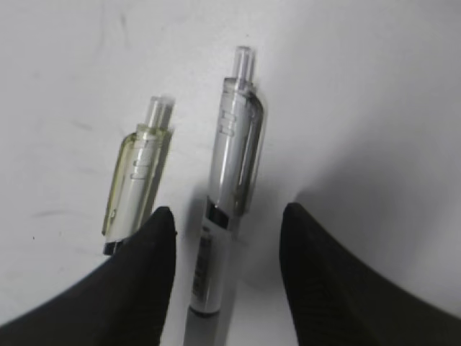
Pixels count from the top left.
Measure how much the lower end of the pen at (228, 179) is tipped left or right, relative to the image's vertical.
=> 10° left
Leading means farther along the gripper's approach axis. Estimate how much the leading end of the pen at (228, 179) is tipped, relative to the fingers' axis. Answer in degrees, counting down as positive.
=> -70
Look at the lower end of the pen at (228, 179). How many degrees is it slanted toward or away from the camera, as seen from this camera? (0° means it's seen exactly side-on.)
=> 8° away from the camera
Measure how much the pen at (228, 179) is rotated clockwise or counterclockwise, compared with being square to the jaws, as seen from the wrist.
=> 11° clockwise
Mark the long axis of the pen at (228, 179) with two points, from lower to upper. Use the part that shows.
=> (203, 316) and (252, 48)
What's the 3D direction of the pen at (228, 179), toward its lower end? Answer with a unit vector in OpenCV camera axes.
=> [-0.18, 0.98, 0.11]
